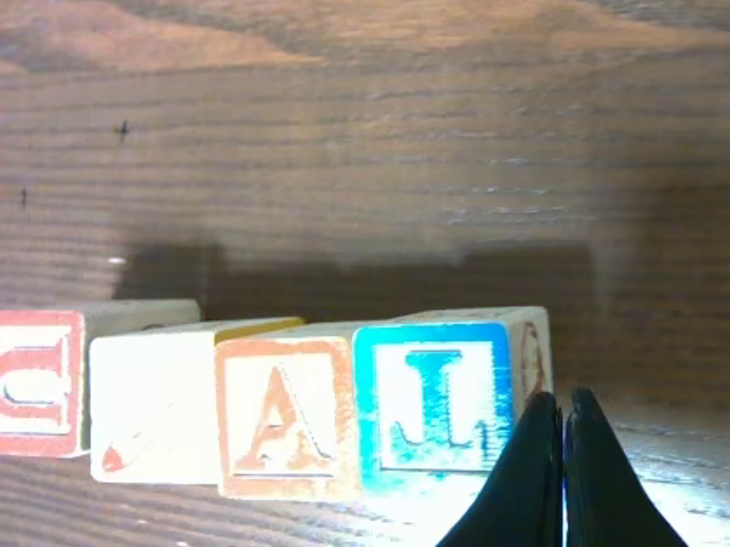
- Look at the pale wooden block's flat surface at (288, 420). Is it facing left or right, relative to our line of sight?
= left
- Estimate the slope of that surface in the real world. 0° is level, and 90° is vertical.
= 0 degrees
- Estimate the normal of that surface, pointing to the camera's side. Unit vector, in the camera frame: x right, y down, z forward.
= x=-0.51, y=0.02, z=-0.86
